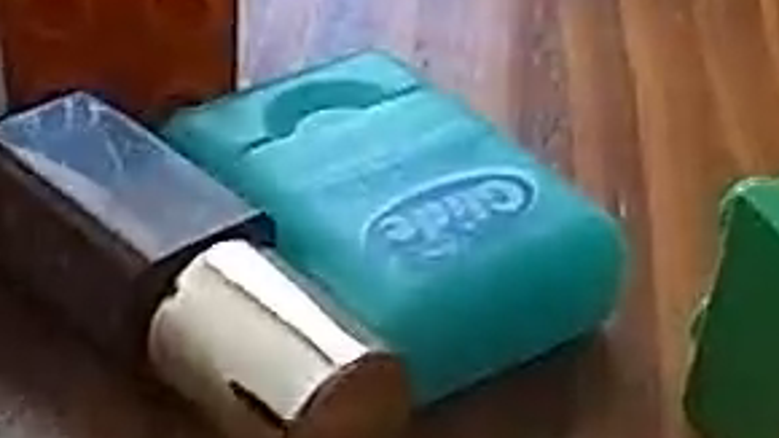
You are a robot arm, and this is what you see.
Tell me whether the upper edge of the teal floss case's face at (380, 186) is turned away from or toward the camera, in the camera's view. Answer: Away from the camera.
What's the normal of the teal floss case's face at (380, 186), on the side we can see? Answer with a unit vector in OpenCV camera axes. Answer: (0.09, -0.80, -0.60)
